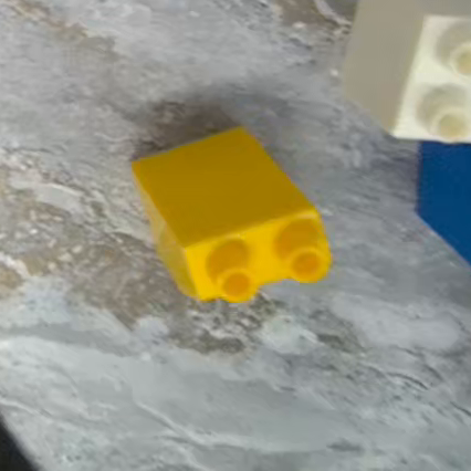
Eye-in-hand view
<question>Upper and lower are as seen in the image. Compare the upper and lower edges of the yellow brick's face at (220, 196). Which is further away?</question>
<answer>upper</answer>
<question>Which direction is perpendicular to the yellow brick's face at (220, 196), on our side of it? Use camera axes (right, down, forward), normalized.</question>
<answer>[-0.11, -0.67, -0.73]</answer>
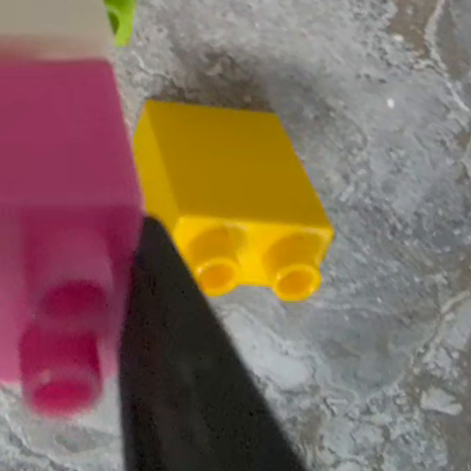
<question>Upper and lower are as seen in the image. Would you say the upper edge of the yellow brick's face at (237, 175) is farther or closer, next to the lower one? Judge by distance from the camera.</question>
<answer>farther</answer>
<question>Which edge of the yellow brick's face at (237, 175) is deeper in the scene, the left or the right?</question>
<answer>right</answer>
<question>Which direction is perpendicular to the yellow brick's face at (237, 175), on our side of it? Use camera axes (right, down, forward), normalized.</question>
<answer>[0.34, -0.64, -0.69]</answer>
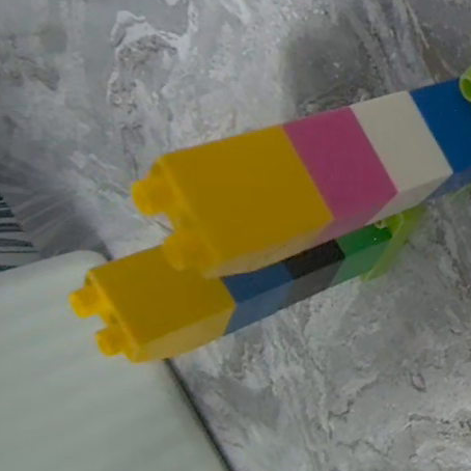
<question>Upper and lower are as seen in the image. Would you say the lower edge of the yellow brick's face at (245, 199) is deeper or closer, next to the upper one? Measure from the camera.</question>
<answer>closer</answer>
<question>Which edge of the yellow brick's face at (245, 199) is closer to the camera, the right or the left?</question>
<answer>left</answer>
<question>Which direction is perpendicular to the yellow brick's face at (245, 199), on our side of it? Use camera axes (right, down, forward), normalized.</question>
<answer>[0.17, -0.28, -0.94]</answer>
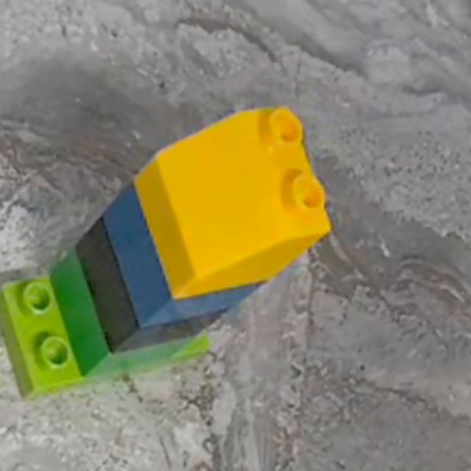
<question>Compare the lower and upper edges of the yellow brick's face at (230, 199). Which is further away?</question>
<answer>upper</answer>
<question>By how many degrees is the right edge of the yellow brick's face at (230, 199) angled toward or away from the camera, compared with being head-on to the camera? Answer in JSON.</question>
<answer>{"direction": "none", "degrees": 0}</answer>
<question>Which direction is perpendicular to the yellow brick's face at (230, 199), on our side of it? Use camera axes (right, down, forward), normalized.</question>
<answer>[0.00, -0.13, -0.99]</answer>
